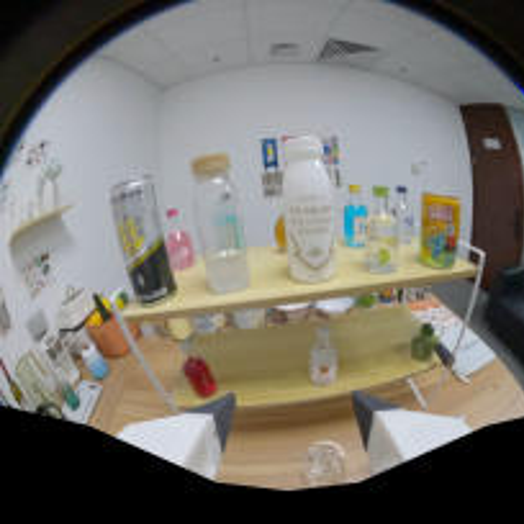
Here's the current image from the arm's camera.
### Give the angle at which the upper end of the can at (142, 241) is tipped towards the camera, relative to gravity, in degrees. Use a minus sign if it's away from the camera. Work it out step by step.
Ends: upper (131, 179); lower (160, 302)
Axis, lower to upper (right, down, forward): [-0.14, -0.94, -0.32]
Up: [-0.15, -0.94, -0.32]
Result: 0

